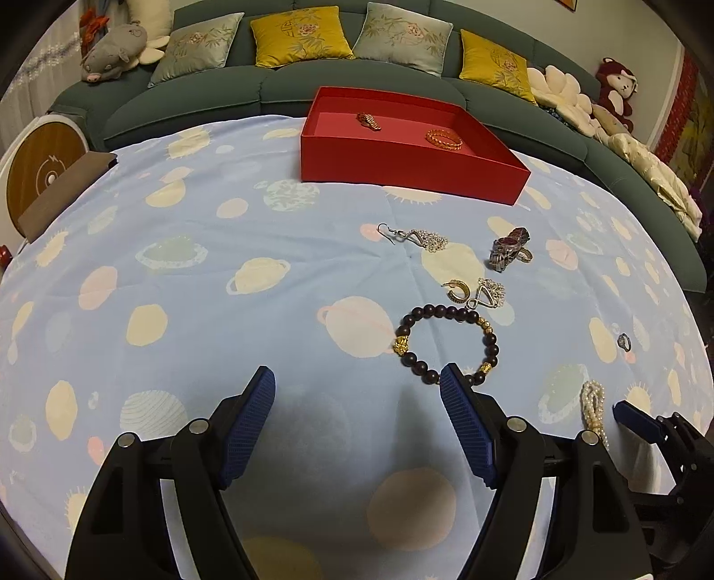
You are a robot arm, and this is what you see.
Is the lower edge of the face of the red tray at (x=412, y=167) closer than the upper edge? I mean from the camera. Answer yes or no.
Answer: no
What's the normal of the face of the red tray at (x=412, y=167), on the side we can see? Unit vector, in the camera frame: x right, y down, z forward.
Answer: (0.04, 0.82, -0.57)
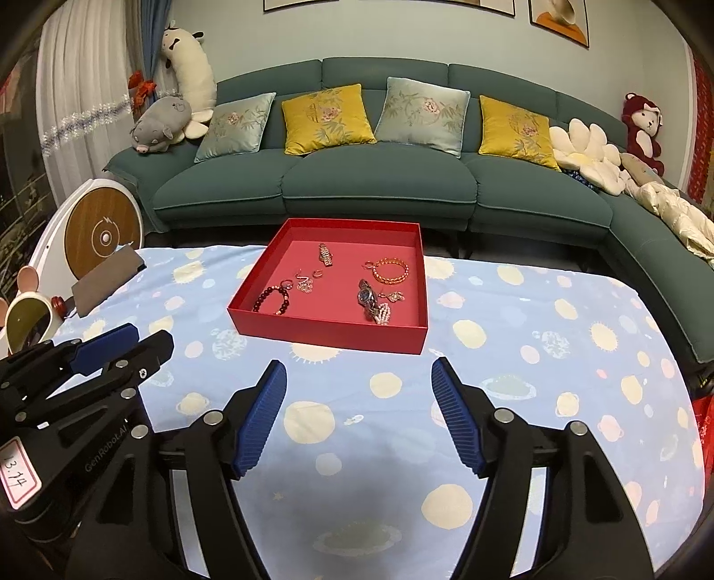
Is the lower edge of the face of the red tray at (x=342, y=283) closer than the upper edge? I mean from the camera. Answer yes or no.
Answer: yes
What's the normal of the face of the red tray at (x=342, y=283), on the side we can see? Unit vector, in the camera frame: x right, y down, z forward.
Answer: (-0.02, -0.74, -0.67)
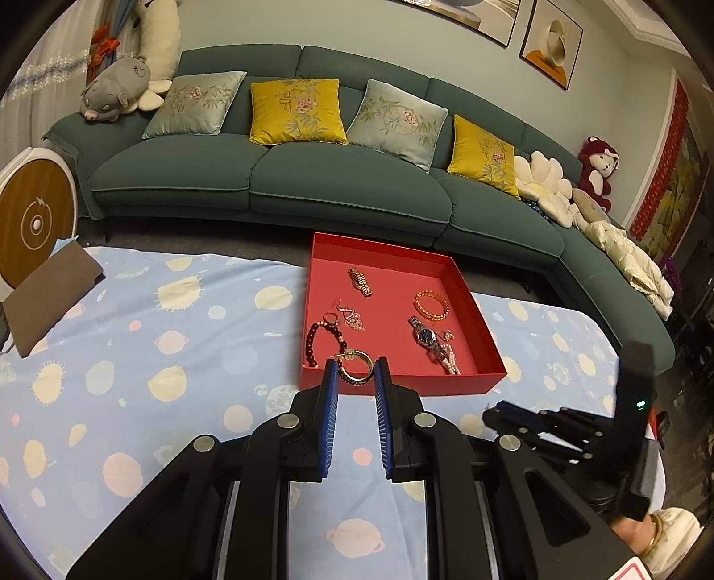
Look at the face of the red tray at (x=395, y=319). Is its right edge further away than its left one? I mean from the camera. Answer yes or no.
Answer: yes
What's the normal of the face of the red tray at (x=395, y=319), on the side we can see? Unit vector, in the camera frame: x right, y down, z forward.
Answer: (0.22, -0.73, -0.65)
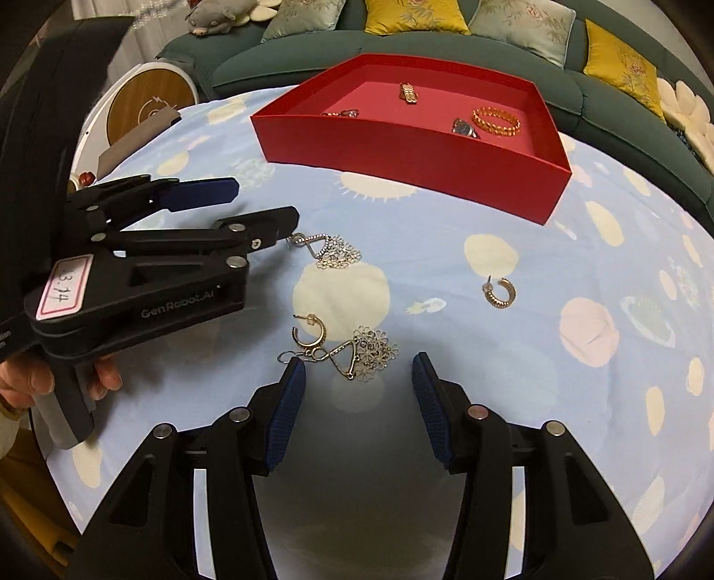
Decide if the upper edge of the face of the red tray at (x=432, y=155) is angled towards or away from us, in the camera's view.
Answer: towards
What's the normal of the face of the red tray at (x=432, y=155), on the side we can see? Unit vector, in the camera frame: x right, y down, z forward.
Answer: (-0.40, 0.82, -0.41)
